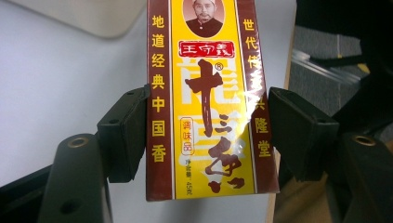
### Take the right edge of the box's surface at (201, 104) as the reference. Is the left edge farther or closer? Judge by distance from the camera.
Closer.

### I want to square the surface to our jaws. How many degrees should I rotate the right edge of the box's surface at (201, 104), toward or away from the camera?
Turn it toward the camera by 6 degrees.

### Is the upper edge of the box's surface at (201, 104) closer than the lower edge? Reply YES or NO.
NO

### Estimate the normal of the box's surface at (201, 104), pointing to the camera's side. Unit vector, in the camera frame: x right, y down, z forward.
(0.11, -0.23, -0.97)

